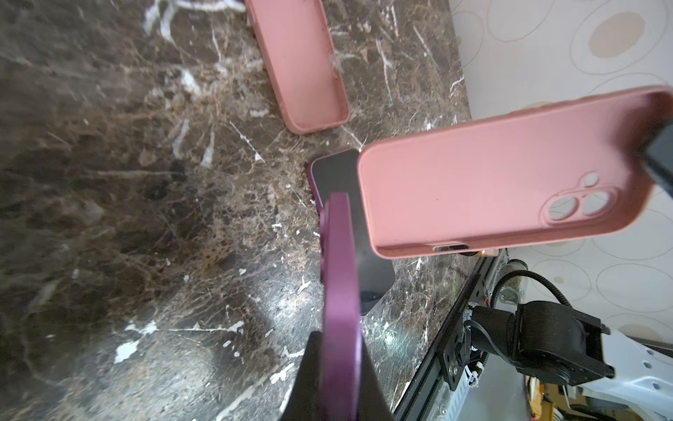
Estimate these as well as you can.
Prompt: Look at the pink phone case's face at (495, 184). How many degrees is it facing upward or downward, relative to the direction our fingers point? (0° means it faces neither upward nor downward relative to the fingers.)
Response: Downward by 3 degrees.

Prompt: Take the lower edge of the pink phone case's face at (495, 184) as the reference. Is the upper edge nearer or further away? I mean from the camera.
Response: Nearer.

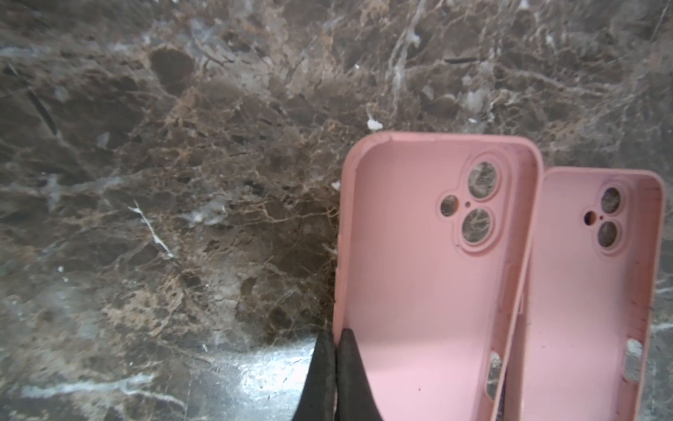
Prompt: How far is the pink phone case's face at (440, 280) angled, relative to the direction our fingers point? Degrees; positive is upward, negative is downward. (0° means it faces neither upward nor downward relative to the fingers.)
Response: 21

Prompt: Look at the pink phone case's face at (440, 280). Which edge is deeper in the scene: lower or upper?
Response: The lower edge.

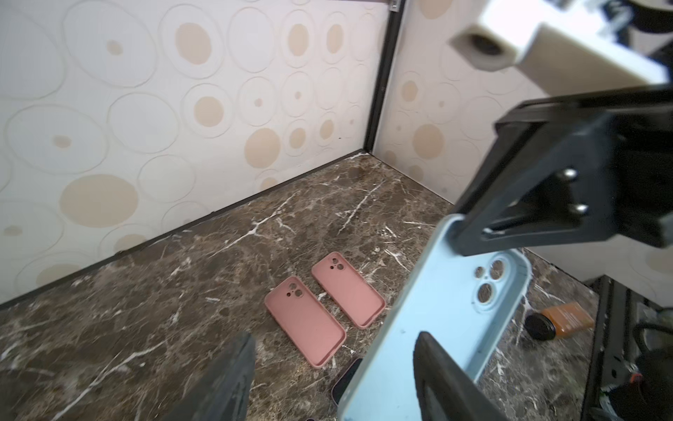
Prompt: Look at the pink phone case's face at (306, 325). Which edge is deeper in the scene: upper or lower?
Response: The upper edge.

